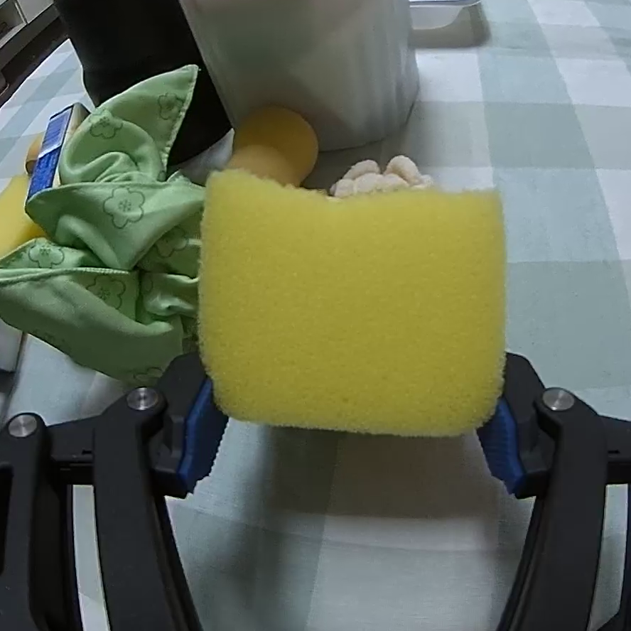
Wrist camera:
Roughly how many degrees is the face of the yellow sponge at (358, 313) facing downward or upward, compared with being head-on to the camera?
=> down by 4°
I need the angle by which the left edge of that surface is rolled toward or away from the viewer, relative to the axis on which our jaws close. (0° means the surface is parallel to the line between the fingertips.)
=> away by 5°
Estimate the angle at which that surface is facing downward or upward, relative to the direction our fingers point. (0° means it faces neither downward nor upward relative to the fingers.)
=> up by 25°
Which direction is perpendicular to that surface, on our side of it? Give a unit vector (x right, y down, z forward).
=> (-0.16, 0.08, -0.98)
